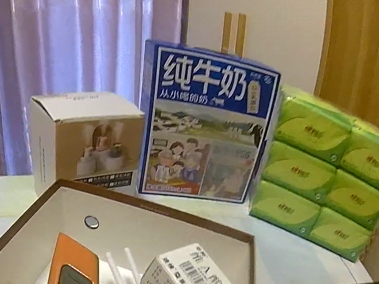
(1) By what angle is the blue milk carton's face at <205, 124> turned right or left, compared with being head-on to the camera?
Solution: right by 18 degrees
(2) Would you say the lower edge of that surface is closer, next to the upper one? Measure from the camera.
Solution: nope
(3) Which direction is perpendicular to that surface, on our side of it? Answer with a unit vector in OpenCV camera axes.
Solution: (0.24, 0.39, -0.89)
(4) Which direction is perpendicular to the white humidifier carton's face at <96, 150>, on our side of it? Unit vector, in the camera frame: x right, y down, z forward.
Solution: (0.59, 0.40, -0.70)
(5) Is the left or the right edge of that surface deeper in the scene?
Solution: right
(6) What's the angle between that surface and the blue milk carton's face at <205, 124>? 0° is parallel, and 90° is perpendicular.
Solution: 23 degrees
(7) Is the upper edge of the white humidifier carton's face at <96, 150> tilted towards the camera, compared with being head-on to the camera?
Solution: yep
